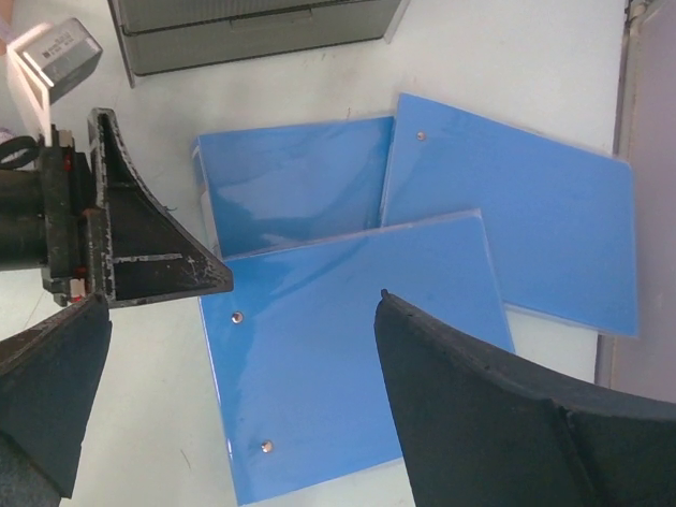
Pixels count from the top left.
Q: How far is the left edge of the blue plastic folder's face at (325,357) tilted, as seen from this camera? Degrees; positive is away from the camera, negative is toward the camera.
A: -20
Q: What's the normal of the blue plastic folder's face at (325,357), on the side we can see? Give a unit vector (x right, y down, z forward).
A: x=0.36, y=-0.15, z=-0.92
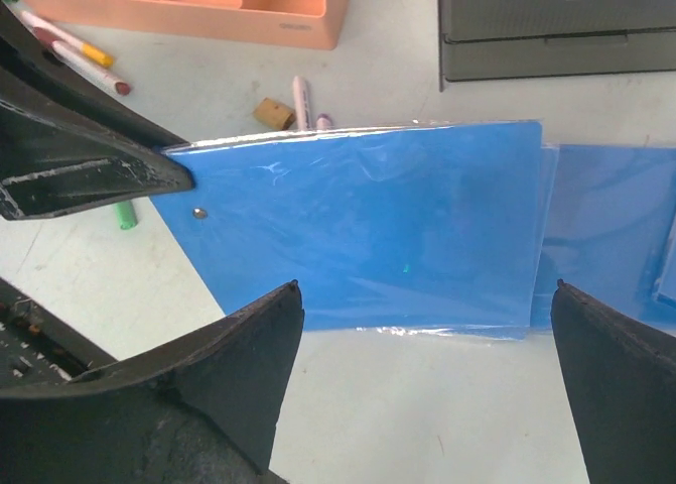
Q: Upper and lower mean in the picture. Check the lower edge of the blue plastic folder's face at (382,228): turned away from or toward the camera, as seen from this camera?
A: Away.
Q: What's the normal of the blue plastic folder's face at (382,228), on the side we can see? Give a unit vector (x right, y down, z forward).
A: x=-0.18, y=0.67, z=-0.72
